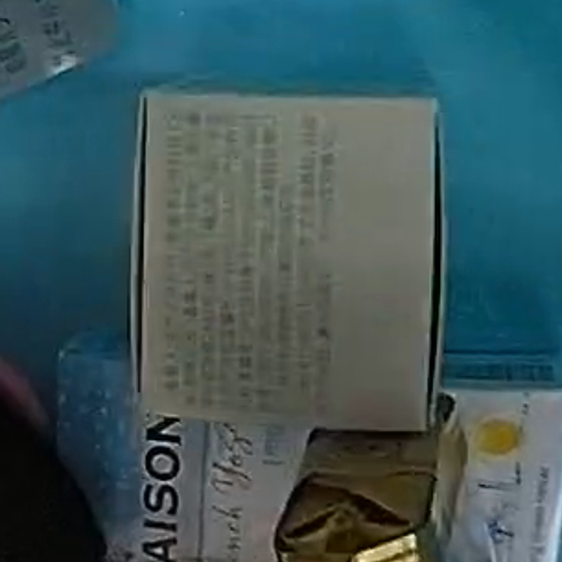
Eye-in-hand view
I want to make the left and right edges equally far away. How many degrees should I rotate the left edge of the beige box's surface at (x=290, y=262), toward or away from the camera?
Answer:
turn it toward the camera by 8°
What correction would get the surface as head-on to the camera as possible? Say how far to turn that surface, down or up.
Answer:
turn it up by 6°
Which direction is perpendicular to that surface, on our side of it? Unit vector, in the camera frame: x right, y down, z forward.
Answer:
[-0.15, 0.11, -0.98]
